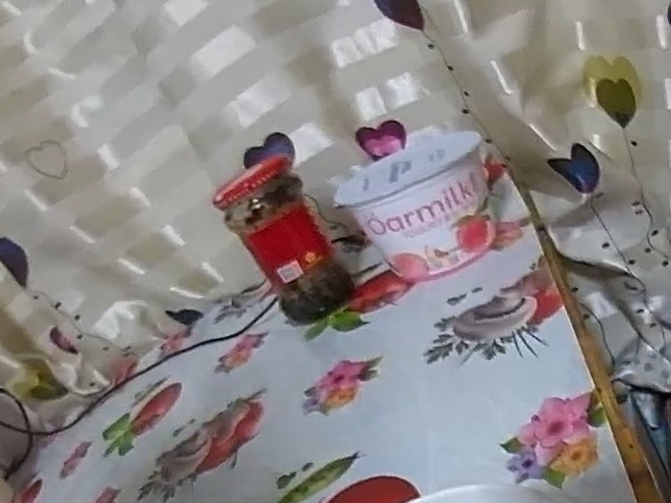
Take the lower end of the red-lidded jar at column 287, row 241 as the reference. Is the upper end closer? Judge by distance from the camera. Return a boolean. True
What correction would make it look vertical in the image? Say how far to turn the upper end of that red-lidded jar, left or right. Turn it 29° right
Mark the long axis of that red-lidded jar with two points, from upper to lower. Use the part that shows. column 248, row 168 and column 327, row 314
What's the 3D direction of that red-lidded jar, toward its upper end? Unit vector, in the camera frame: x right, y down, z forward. (-0.44, -0.84, -0.31)
